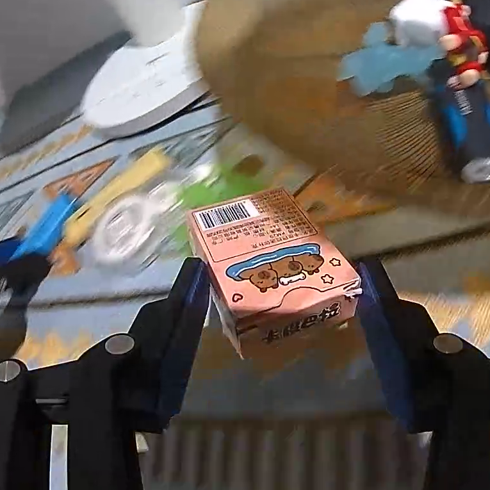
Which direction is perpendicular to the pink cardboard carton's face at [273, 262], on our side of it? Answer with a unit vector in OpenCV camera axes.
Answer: [-0.09, -0.75, -0.65]
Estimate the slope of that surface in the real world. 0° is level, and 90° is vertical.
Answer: 27 deg
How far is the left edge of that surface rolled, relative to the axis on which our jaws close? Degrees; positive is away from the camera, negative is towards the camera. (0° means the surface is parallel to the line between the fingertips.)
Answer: 3
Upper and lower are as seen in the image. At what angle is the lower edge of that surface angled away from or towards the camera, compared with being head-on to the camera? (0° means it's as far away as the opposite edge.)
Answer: Towards by 46 deg
